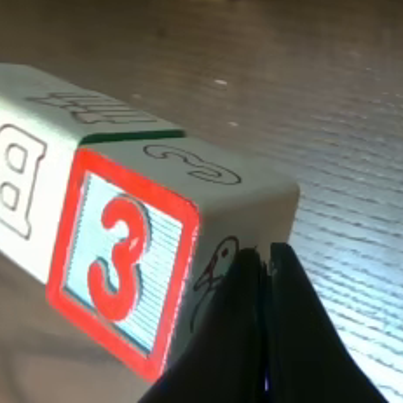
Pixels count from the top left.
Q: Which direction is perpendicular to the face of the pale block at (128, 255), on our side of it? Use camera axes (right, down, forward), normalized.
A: x=-0.59, y=0.10, z=-0.80
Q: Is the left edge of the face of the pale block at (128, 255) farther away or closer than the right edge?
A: Farther away.
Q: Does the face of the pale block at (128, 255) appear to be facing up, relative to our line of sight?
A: No.
